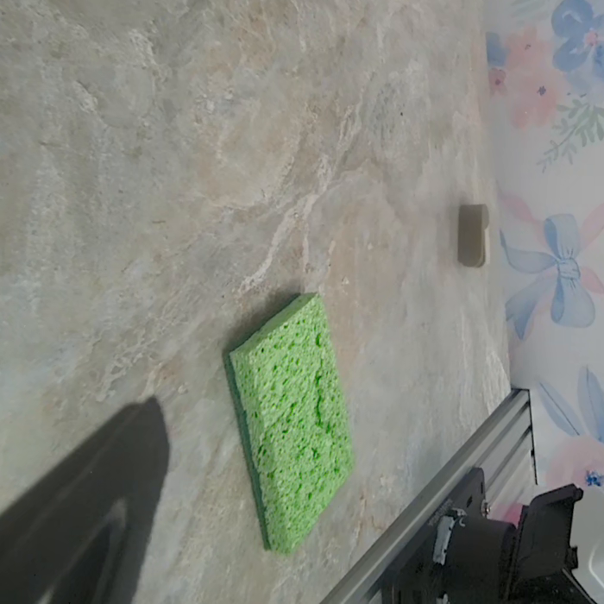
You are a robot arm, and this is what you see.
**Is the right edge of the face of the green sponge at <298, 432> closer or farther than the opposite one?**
Farther.

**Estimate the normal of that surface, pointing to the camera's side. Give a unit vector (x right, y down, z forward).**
[0.79, 0.03, -0.61]

